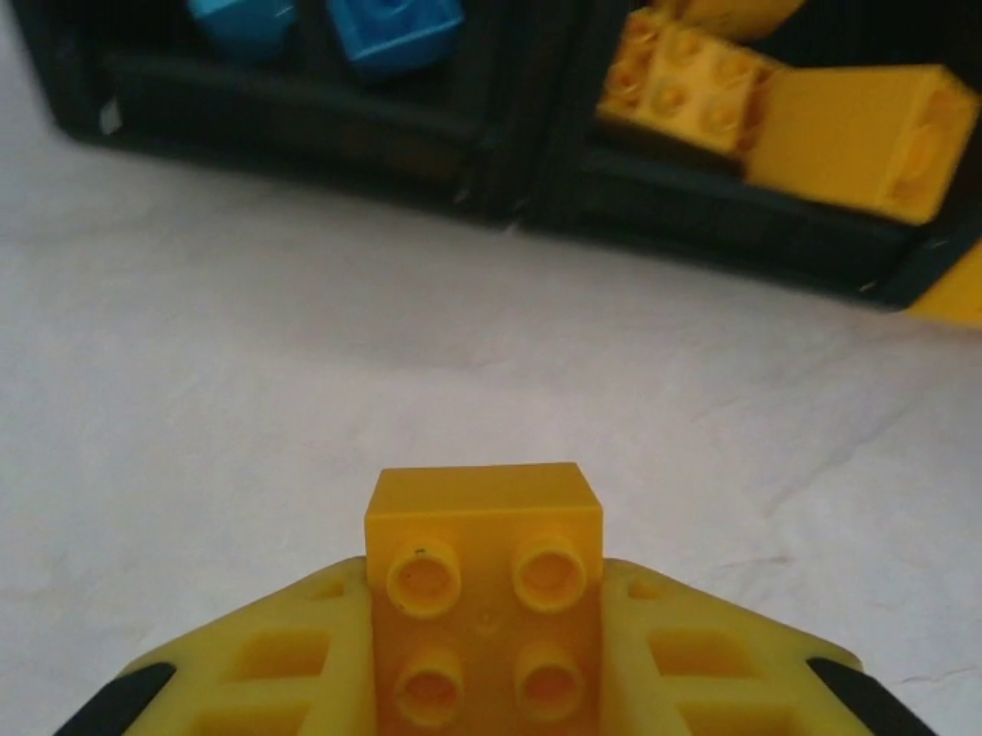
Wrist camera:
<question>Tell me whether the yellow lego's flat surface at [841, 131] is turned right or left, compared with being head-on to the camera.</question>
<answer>Left.</answer>
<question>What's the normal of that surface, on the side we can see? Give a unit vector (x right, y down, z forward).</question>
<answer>x=-0.81, y=-0.03, z=-0.58</answer>
